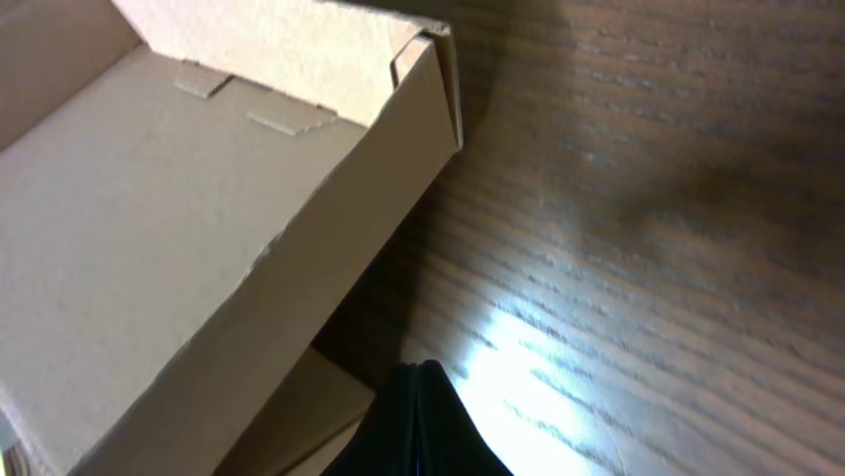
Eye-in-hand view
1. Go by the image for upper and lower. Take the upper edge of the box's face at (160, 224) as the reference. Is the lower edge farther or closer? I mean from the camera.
closer
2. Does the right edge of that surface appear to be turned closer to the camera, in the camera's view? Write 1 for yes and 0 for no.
1
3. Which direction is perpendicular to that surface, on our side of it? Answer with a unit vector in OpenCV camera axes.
[-0.21, -0.52, -0.83]
